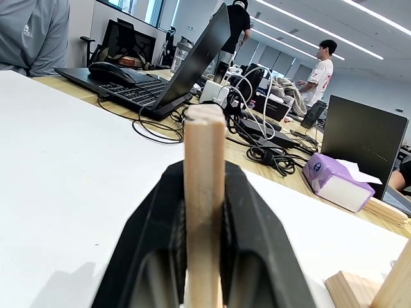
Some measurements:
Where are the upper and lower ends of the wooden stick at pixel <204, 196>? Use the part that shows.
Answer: <204, 104> and <203, 307>
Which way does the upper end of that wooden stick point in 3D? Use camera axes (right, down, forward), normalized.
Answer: [0.01, -0.97, -0.24]
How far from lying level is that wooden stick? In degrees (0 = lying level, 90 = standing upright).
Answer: 66 degrees
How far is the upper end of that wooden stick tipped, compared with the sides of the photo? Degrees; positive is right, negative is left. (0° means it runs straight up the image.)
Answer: 0
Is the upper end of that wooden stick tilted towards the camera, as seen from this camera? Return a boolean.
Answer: true
